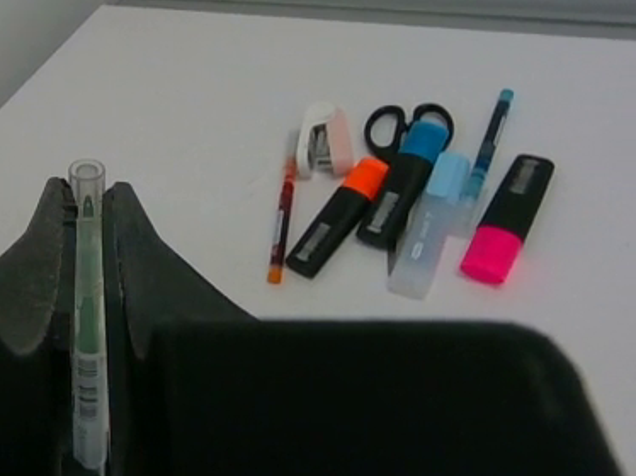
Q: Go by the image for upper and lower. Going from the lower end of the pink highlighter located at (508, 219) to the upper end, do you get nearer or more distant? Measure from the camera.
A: More distant
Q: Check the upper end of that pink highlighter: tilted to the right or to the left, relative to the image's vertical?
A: Right
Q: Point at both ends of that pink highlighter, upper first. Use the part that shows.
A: (538, 156) and (479, 281)
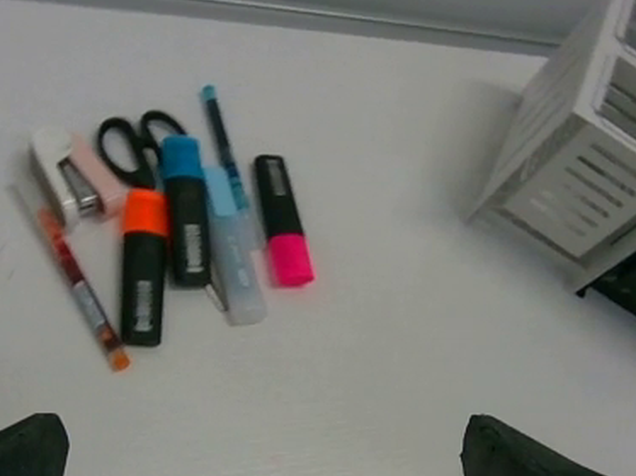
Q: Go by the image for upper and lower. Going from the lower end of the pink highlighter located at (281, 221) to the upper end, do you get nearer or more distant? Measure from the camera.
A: More distant
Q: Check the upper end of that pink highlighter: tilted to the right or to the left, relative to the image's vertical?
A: Left
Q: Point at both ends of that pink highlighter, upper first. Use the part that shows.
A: (266, 154) and (295, 287)
